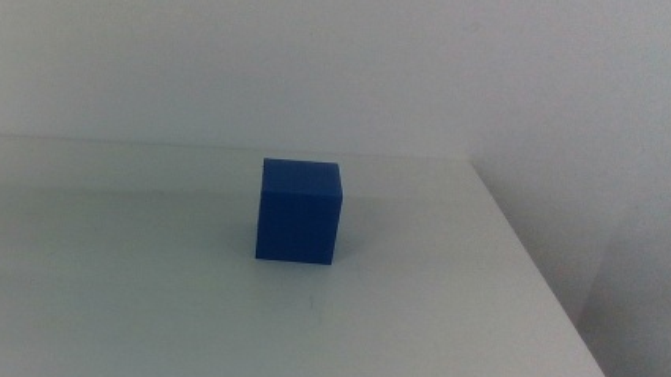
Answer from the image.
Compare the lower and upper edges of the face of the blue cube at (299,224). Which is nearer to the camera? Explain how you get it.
Normal (right, down, forward): x=0.01, y=0.59, z=-0.81
Result: The upper edge.
